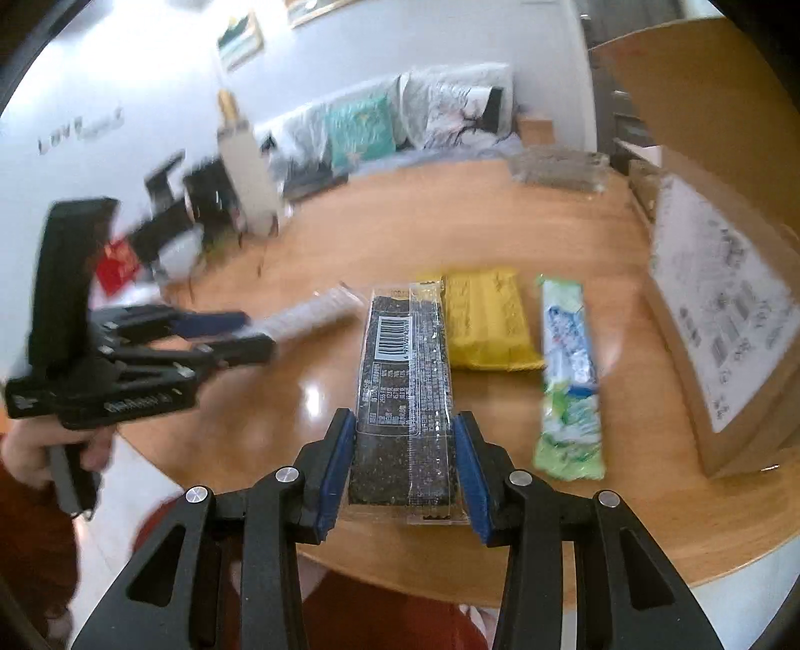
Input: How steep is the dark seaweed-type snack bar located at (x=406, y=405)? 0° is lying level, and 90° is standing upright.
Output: 4 degrees
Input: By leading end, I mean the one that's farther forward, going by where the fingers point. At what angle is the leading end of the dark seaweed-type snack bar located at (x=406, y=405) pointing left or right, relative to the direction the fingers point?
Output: 0 degrees
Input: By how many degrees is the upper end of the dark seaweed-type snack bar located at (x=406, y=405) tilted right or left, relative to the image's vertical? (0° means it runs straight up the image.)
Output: Left by 1 degree
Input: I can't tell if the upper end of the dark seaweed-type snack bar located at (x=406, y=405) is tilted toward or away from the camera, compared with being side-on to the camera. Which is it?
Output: Away
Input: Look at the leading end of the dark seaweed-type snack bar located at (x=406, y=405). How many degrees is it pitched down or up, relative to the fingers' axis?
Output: Up by 32 degrees
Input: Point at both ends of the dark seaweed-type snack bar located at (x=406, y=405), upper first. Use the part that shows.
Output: (x=404, y=282) and (x=408, y=527)
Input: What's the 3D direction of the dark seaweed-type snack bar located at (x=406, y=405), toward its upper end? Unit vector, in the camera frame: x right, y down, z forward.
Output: (0.00, -0.70, 0.72)
